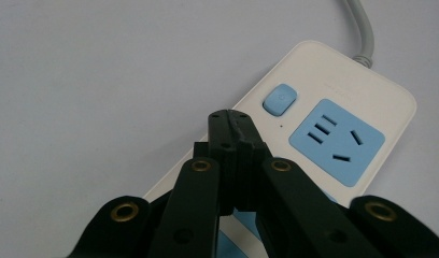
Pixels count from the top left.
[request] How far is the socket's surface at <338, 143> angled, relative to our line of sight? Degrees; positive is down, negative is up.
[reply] -23
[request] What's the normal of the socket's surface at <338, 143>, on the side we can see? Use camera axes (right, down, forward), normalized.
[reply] x=-0.01, y=-0.41, z=-0.91
